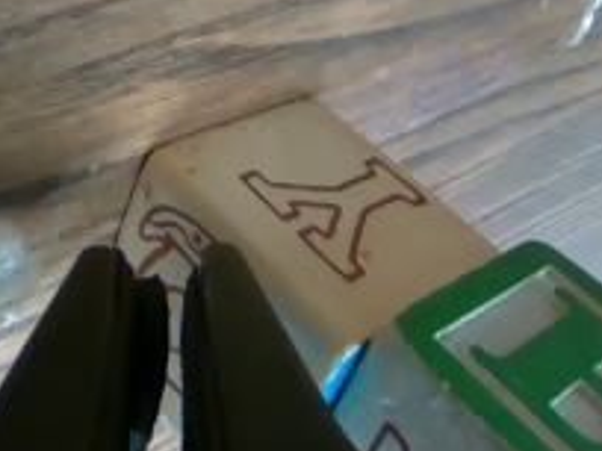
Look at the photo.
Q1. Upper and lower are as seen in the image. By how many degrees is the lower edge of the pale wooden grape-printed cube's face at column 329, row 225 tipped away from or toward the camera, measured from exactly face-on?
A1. Toward the camera by 49 degrees

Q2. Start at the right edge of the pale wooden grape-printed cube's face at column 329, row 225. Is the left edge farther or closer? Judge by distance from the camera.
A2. Closer

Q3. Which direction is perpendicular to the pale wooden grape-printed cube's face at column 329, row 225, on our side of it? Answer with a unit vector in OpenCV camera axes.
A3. (0.30, -0.72, -0.63)

